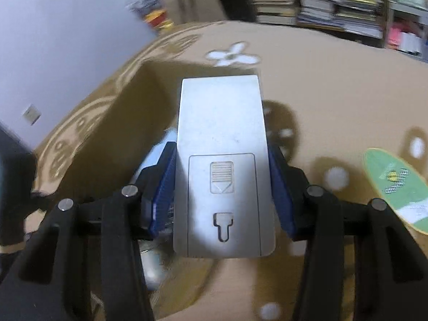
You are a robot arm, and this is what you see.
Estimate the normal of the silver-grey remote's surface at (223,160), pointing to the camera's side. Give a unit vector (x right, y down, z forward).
x=-0.08, y=-0.26, z=-0.96

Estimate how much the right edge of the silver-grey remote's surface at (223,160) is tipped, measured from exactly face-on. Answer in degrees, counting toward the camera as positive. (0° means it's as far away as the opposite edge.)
2

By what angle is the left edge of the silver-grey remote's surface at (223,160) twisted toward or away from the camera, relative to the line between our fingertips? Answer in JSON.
{"direction": "away", "degrees": 3}

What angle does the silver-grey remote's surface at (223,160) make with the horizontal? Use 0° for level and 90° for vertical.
18°

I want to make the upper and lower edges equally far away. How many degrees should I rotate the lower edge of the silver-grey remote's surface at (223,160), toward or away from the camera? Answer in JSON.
{"turn": "away", "degrees": 15}

